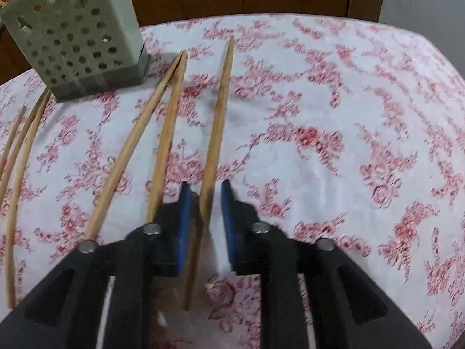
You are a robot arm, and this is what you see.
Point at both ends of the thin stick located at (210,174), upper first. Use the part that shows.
(231,35) and (185,310)
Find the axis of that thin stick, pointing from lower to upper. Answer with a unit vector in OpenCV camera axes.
[0.09, -0.89, 0.44]
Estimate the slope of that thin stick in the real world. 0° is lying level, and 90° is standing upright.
0°.
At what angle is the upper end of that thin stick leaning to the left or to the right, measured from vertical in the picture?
To the right by 9°.
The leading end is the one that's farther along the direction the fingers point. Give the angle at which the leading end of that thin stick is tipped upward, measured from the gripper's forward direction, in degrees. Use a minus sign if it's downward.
39
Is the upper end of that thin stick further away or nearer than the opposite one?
Further away.
